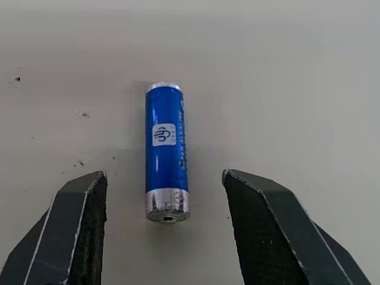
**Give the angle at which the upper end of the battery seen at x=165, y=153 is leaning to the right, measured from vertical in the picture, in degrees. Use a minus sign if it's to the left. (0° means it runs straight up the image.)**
-2

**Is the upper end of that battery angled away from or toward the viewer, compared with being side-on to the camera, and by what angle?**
27° away

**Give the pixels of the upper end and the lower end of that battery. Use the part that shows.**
x=163, y=82 and x=167, y=223

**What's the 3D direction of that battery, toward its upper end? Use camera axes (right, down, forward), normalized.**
[-0.06, -0.88, 0.47]

